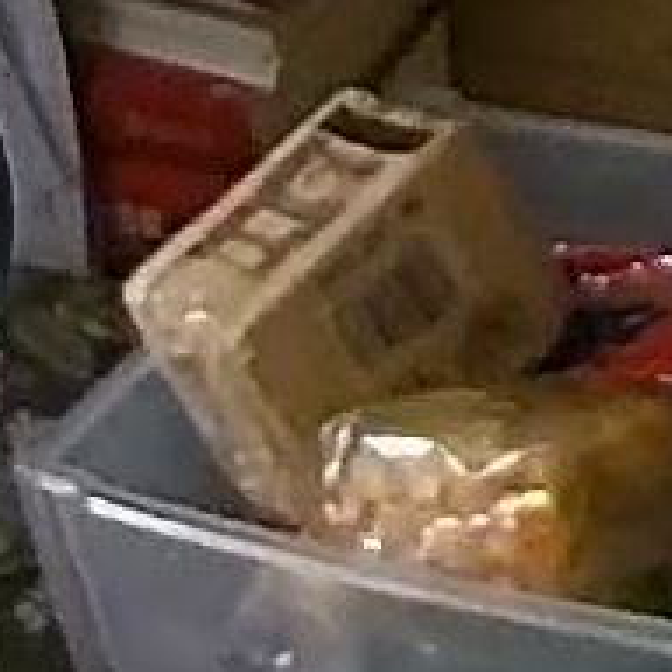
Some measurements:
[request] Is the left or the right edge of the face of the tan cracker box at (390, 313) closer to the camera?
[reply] the left edge
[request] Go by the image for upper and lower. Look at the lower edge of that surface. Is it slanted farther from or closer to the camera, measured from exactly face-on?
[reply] farther from the camera
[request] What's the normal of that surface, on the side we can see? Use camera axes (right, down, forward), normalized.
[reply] (0.56, 0.13, -0.82)
